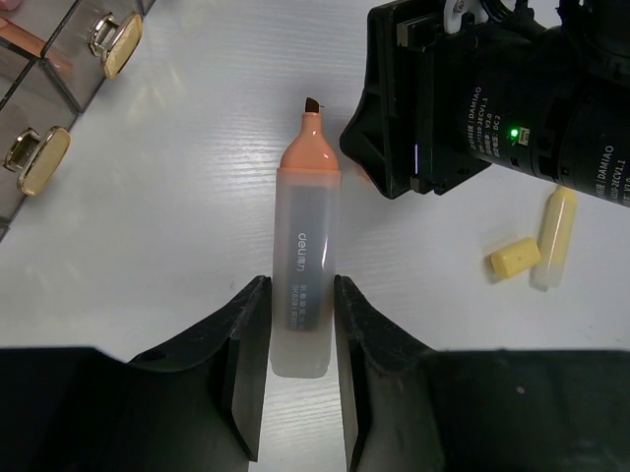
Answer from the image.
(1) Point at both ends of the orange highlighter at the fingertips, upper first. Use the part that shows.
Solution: 311,98 and 299,378
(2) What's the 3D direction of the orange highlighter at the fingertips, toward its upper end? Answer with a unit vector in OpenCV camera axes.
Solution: [0.05, -1.00, -0.08]
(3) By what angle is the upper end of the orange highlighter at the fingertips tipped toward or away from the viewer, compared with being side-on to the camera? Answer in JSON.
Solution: {"direction": "toward", "degrees": 6}
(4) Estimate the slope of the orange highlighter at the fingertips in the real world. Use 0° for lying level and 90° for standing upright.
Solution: 11 deg
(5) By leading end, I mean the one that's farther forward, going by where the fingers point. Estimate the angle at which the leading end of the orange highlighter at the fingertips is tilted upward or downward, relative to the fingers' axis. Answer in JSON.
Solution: {"direction": "up", "degrees": 44}
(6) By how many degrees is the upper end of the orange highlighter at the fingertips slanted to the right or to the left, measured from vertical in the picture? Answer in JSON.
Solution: {"direction": "right", "degrees": 3}
